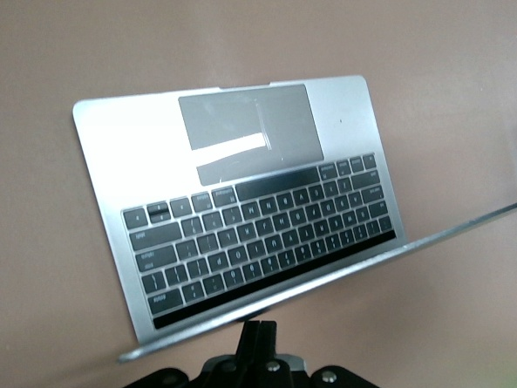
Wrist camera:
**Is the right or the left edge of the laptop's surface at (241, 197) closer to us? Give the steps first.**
Normal (right, down, forward): [0.36, -0.11, -0.93]
Result: Left.

